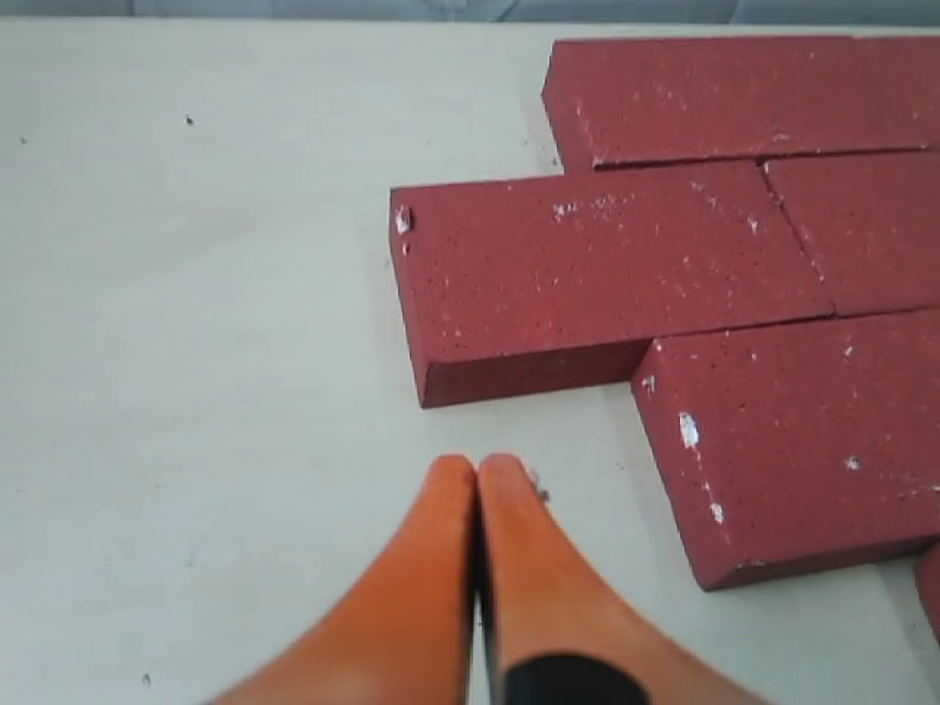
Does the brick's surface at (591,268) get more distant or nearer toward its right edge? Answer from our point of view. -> more distant
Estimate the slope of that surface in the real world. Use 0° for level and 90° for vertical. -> 1 deg
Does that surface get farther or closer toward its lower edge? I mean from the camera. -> closer
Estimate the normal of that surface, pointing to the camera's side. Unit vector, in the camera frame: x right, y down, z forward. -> [0.11, -0.50, -0.86]
